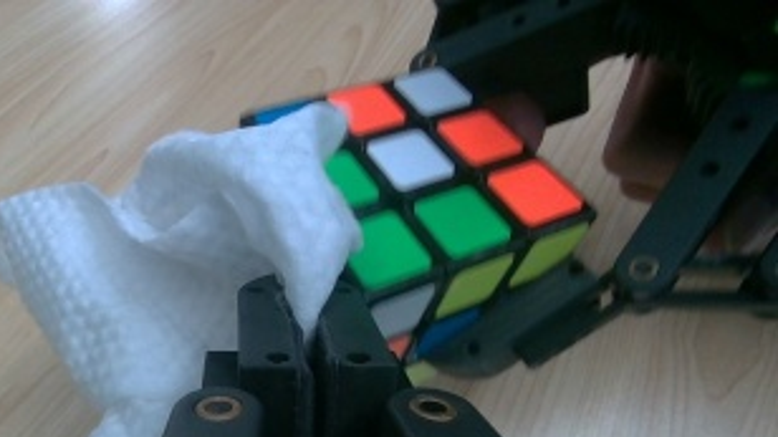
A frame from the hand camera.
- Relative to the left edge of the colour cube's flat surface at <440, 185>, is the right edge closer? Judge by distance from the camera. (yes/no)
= no
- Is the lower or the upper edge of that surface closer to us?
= lower
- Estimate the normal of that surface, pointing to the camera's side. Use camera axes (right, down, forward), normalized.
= [0.19, -0.68, -0.71]
